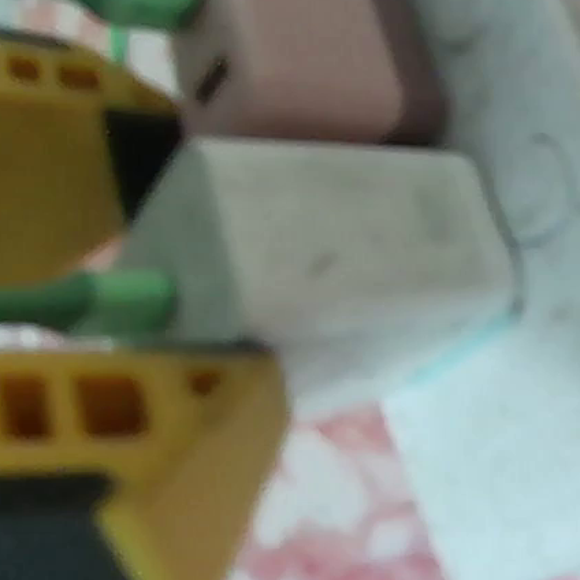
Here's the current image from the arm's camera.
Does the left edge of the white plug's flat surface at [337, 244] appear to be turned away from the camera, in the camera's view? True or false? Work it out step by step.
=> Normal (right, down, forward): [0.48, -0.37, -0.79]
Result: false
